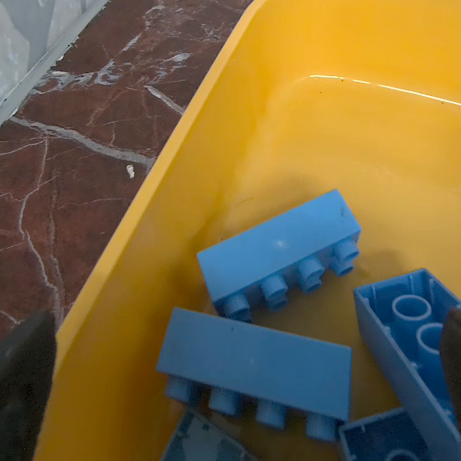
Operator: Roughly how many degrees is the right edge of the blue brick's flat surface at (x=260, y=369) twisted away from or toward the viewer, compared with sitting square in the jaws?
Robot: toward by 4°
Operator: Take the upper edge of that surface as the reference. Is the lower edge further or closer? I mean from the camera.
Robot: closer
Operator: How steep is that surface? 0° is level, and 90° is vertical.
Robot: 2°
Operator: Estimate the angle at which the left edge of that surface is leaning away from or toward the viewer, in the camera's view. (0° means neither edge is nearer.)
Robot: away by 2°
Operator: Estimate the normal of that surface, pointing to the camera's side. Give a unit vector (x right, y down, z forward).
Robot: (-0.10, -0.44, -0.89)
